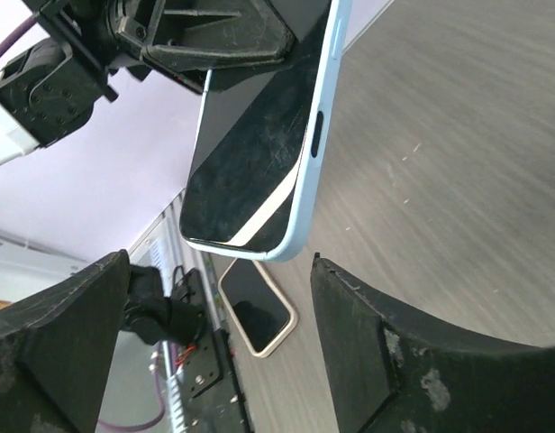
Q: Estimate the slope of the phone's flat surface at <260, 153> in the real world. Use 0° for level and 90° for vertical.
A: 12 deg
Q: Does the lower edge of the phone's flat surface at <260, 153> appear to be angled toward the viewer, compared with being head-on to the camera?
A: yes
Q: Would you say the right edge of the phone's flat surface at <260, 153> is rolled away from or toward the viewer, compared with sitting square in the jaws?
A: toward
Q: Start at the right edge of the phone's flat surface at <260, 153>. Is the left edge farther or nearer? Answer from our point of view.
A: farther
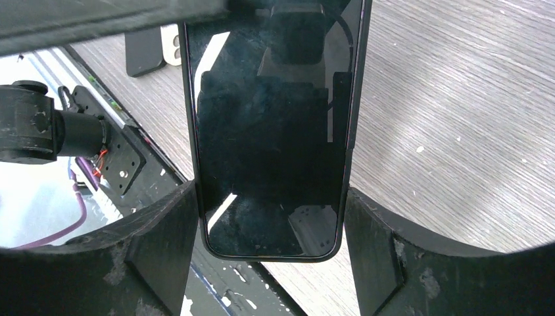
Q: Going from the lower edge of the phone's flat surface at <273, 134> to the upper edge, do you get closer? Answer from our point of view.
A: yes
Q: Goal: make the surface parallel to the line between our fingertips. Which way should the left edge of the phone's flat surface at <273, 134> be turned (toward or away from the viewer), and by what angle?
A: turn it toward the viewer by 2 deg
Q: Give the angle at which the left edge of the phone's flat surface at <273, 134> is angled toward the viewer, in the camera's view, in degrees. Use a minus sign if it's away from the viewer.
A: -3
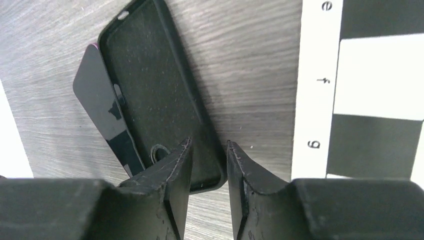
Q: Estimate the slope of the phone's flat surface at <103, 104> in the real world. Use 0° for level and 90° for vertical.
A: 1 deg
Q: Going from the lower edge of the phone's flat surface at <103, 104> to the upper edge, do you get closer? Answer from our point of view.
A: yes
